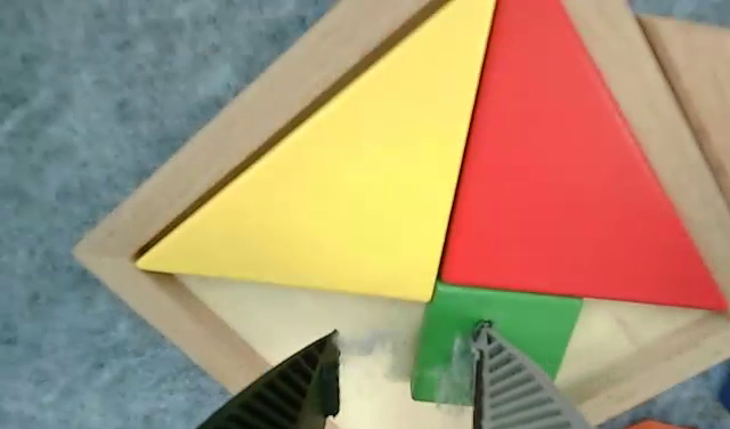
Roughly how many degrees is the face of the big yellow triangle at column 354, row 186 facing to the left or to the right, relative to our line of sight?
2° to the left.

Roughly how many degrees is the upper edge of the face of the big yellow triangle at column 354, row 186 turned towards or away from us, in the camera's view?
18° towards us.

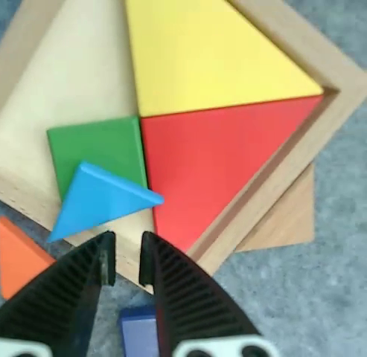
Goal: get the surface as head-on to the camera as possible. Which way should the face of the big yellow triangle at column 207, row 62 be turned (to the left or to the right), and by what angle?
Turn it 12° to the left.

